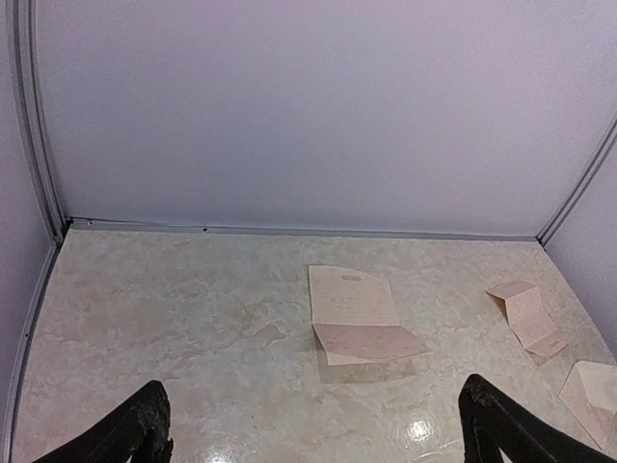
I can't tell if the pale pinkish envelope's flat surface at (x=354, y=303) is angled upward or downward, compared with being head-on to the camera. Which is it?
upward
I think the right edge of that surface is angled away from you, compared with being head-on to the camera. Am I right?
yes
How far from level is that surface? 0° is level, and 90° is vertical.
2 deg
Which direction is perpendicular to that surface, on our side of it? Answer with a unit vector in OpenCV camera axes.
x=0.23, y=-0.70, z=-0.67
